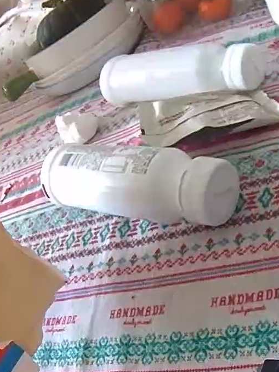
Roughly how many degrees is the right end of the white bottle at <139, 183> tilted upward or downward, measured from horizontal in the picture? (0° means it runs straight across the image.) 7 degrees downward.
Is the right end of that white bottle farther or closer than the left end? Closer.
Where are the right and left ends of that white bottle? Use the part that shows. <238, 197> and <40, 172>
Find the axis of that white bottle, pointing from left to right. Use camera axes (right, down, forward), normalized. x=0.75, y=0.11, z=-0.65
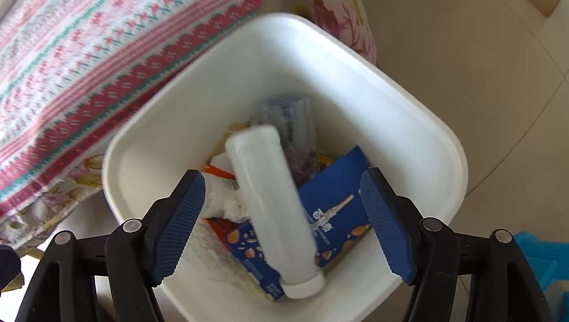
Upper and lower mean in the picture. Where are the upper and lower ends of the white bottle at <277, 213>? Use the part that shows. <247, 128> and <311, 296>
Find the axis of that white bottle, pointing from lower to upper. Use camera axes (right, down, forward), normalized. x=-0.33, y=-0.94, z=-0.06
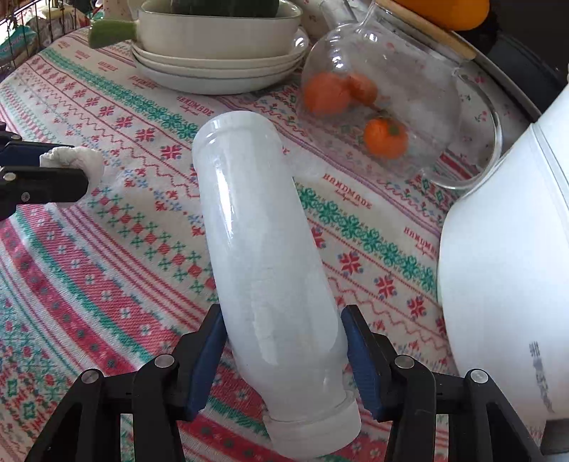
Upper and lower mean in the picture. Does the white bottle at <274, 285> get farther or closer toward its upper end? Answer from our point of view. Farther.
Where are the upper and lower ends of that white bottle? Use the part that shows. <224, 113> and <330, 452>
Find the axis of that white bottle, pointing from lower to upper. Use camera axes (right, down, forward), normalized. x=-0.30, y=-0.89, z=0.34
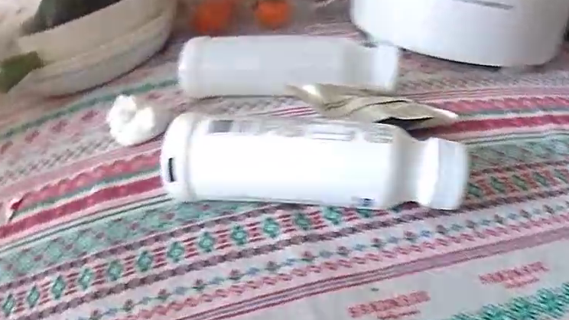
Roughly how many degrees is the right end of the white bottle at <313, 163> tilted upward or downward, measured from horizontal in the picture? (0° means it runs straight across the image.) 5 degrees downward.
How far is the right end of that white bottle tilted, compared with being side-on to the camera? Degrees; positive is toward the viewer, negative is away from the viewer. 4
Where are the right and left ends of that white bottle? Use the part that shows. <466, 182> and <161, 156>
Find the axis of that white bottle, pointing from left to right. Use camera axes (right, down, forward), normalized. x=0.99, y=0.09, z=-0.12
